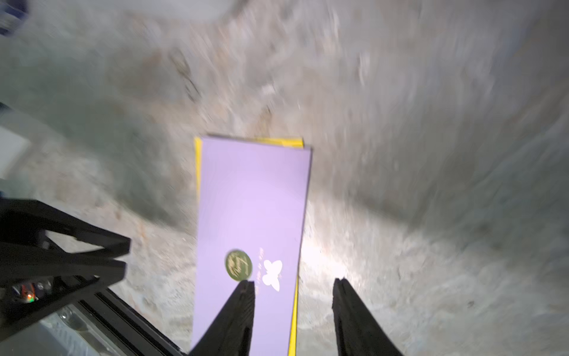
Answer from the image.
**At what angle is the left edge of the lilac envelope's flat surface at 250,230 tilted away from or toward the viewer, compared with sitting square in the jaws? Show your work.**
Normal (right, down, forward): x=-0.29, y=0.08, z=-0.95
Line between the fingertips: x=1.00, y=0.01, z=-0.03
Result: 15° away

